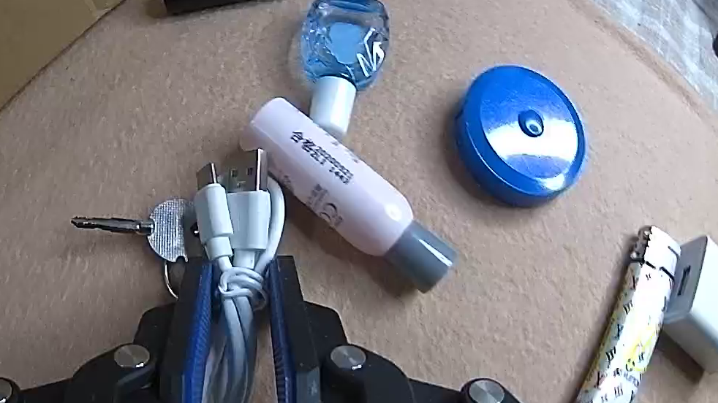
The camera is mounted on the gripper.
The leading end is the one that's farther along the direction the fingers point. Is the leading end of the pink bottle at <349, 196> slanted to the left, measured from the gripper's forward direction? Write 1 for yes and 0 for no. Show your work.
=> Ends: left <255, 114>; right <441, 279>
Axis, right to left (right, down, forward): [-0.75, -0.66, 0.01]
Fingers: [-0.25, -0.35, 0.90]
Result: 1
